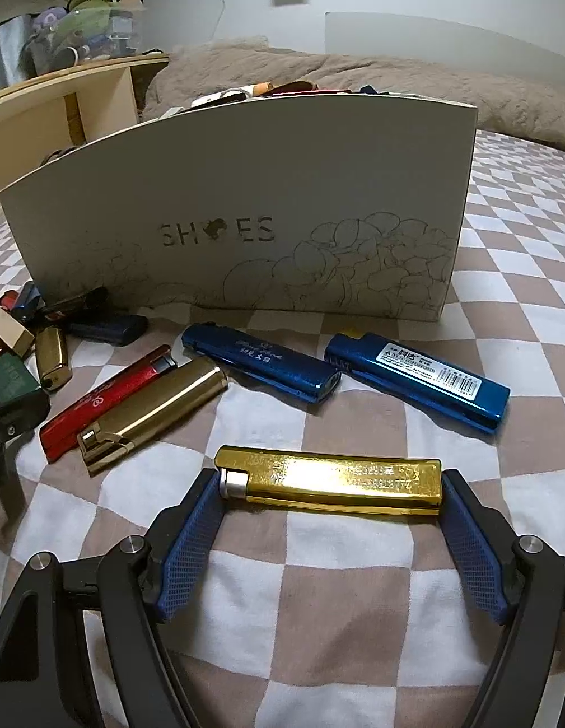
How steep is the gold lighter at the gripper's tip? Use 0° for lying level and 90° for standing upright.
0°.
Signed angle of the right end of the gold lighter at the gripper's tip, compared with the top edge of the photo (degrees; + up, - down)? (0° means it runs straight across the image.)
-5
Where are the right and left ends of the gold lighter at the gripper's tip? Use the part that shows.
[441, 490] and [213, 469]
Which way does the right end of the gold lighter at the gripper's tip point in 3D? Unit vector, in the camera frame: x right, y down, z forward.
(0.97, 0.06, -0.24)
